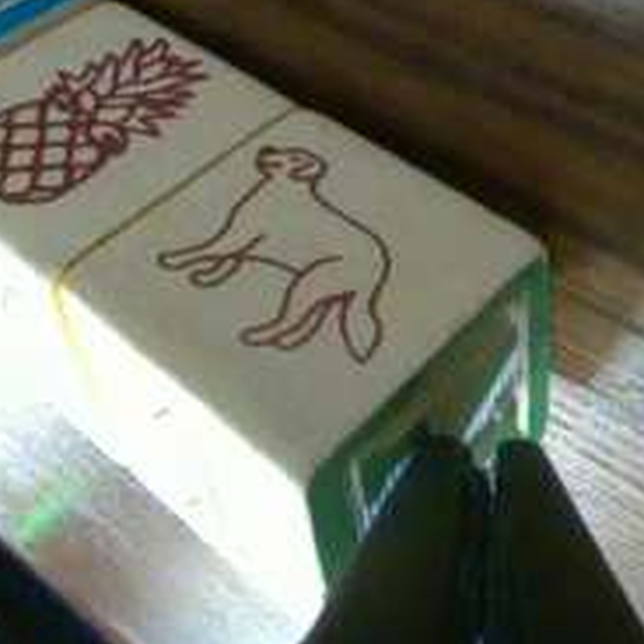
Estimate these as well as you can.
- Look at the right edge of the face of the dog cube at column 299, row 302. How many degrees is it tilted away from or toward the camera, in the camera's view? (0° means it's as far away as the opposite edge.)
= Toward the camera by 7°
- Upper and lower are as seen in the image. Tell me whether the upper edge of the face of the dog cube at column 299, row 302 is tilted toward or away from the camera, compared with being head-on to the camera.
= Away from the camera
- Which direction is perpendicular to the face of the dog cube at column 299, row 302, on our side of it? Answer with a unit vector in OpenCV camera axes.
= (-0.09, -0.63, -0.77)
